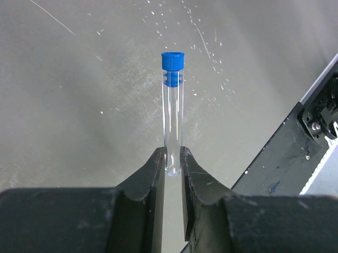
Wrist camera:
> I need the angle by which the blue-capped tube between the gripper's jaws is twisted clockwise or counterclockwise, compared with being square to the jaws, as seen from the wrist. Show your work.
Ends: upper (172, 52); lower (173, 175)
Axis, lower to upper (right, down, forward): x=-0.02, y=-0.88, z=-0.47
Fingers: x=0.02, y=-0.76, z=0.65
Result: 0 degrees.
